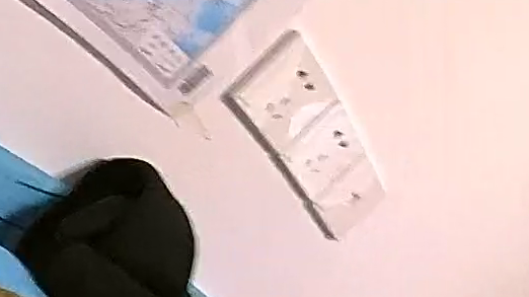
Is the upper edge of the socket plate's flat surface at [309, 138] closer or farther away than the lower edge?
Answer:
Closer.
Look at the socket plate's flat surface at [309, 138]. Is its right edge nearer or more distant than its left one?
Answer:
More distant.
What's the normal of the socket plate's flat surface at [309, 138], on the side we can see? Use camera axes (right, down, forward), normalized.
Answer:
[0.57, 0.52, -0.64]
